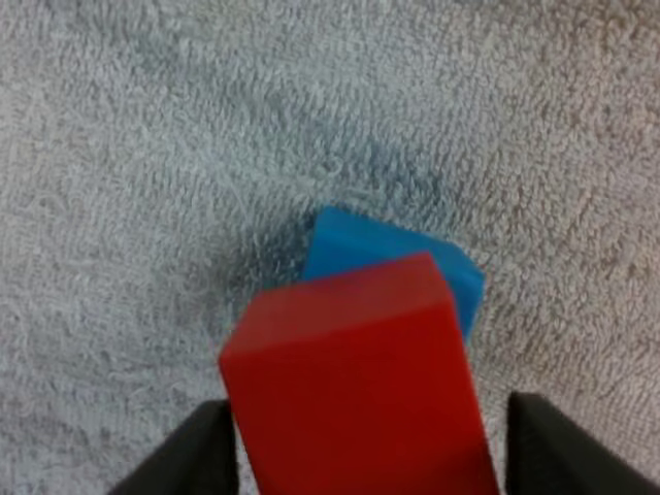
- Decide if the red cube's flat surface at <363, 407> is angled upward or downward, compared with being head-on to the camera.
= Downward
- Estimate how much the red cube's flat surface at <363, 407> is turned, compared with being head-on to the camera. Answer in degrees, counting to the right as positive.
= 3
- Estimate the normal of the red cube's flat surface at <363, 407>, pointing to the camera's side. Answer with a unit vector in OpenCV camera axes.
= (0.00, 0.21, -0.98)
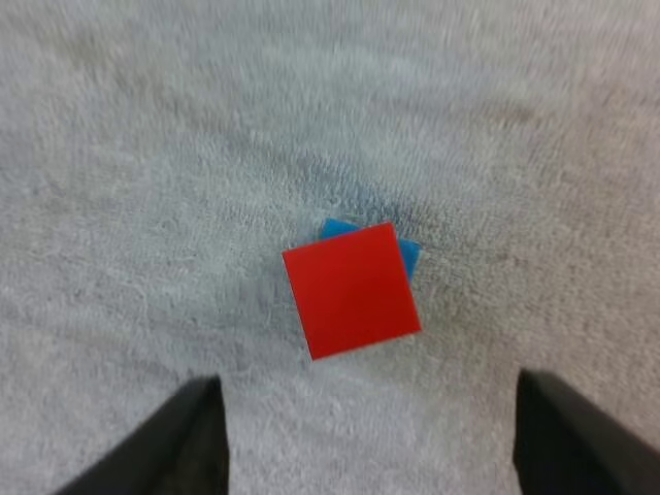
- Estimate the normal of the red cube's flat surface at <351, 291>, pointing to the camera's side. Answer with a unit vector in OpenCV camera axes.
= (0.01, 0.05, -1.00)
